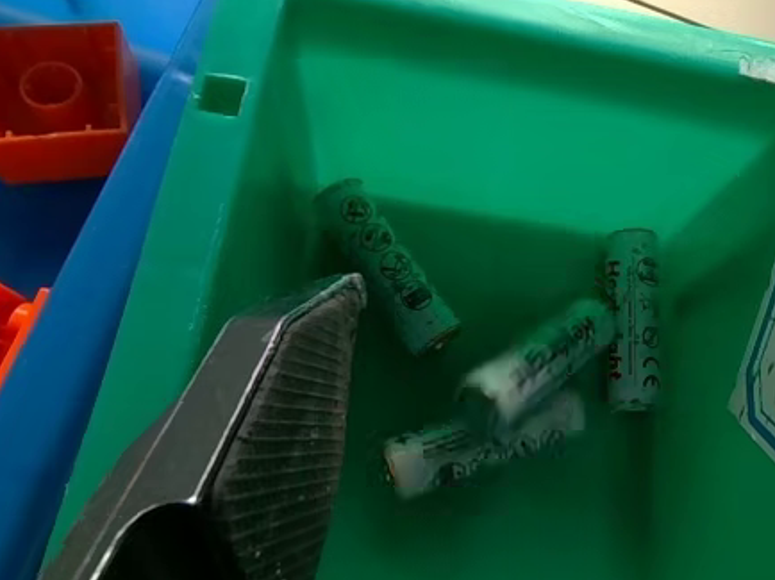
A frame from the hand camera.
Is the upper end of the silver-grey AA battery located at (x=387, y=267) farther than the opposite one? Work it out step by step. Ends: upper (x=330, y=186); lower (x=443, y=346)
Axis, lower to upper (right, down, forward): [-0.56, -0.80, 0.20]
Result: yes
